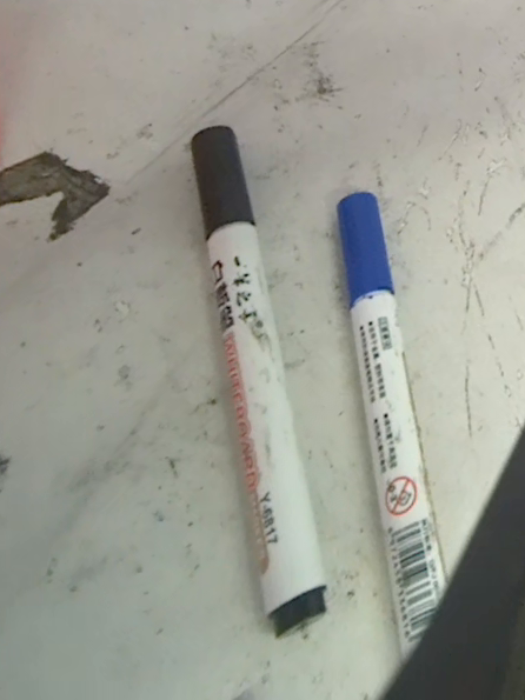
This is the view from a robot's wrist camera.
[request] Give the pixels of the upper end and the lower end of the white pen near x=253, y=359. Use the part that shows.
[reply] x=213, y=126 and x=299, y=625
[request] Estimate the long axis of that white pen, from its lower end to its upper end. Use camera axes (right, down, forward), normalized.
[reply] (-0.24, -0.90, 0.35)
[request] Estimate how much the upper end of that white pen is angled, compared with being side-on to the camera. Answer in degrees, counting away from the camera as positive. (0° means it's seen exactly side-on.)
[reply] 21
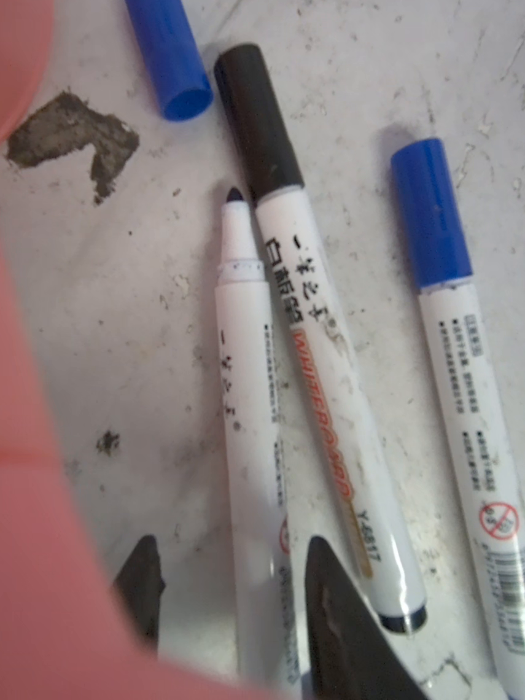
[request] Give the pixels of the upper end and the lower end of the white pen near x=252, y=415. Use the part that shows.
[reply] x=234, y=188 and x=273, y=698
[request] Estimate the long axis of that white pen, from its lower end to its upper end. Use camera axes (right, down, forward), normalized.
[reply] (-0.08, -1.00, -0.06)
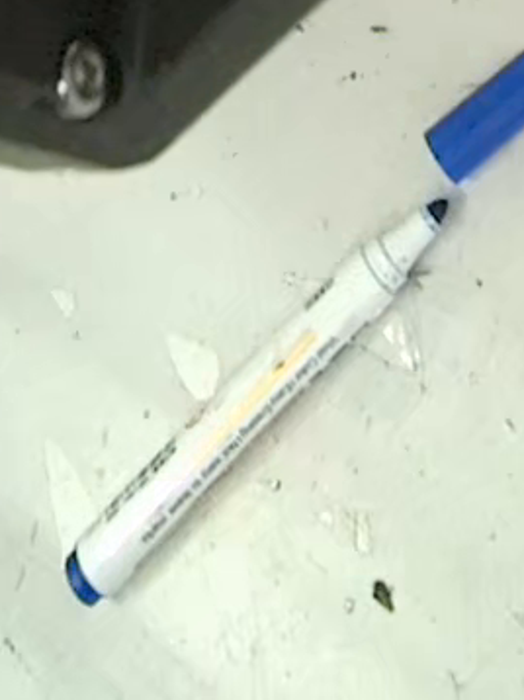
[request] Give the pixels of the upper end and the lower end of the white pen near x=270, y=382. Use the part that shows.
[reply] x=448, y=202 and x=69, y=586
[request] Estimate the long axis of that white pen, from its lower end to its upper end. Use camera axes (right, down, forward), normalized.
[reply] (0.73, -0.60, -0.33)
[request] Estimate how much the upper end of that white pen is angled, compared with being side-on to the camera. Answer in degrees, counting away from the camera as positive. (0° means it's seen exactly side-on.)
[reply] -20
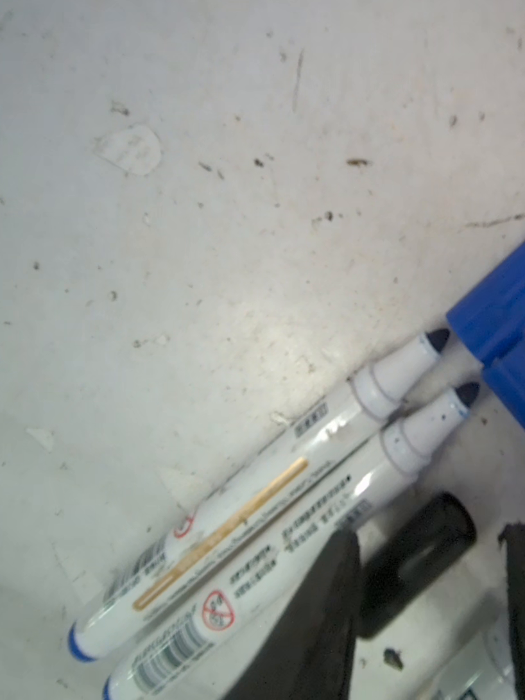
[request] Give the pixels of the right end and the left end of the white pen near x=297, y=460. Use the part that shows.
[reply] x=447, y=329 and x=72, y=654
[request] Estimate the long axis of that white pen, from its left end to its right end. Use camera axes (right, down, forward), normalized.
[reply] (0.66, -0.61, -0.44)
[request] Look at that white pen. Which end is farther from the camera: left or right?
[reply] Left
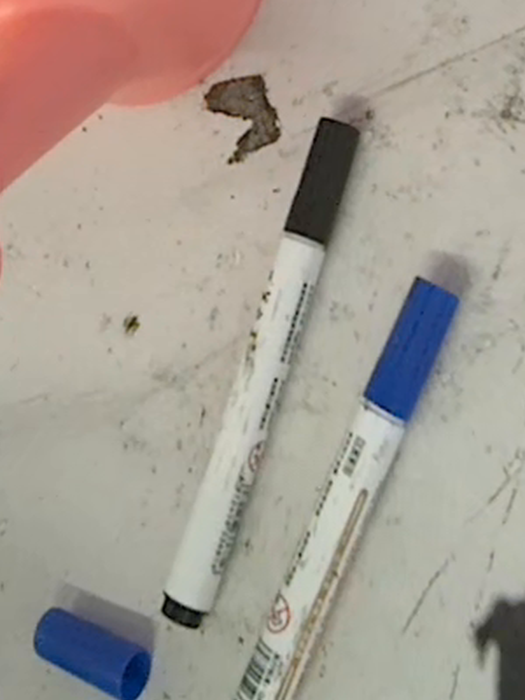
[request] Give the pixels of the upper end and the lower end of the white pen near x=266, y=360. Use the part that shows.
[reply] x=342, y=121 and x=181, y=625
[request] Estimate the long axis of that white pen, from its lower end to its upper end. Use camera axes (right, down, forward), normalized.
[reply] (0.34, -0.94, -0.04)
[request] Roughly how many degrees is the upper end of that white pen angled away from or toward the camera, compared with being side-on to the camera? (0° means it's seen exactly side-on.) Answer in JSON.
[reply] {"direction": "toward", "degrees": 3}
